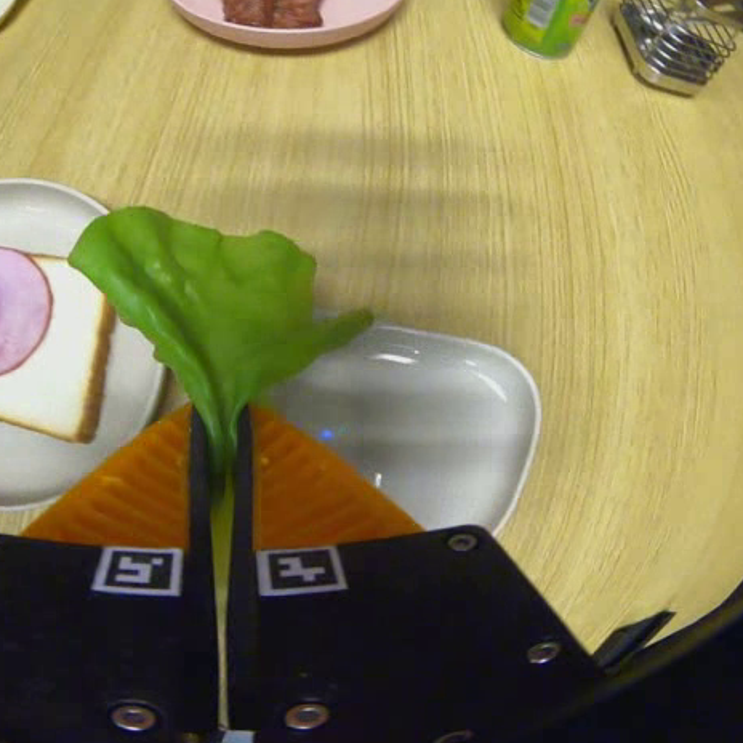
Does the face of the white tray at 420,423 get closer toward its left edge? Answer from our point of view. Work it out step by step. Normal (right, down, forward): (0.14, -0.08, -0.99)
Result: yes
